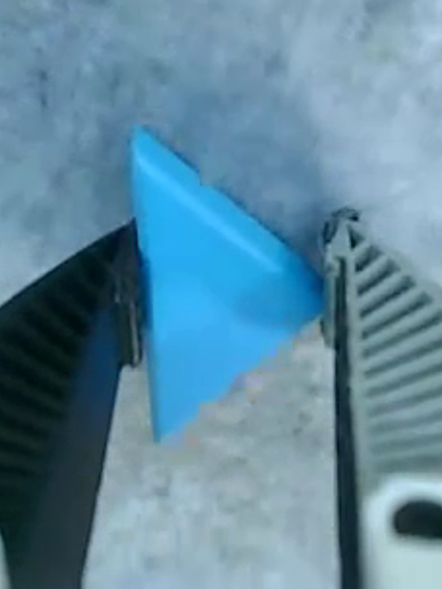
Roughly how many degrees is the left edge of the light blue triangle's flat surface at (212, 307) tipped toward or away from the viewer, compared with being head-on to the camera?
1° away.

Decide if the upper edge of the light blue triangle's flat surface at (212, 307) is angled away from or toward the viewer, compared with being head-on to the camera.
Toward.

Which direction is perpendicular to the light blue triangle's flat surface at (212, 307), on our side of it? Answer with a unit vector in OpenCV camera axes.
[-0.01, 0.60, -0.80]

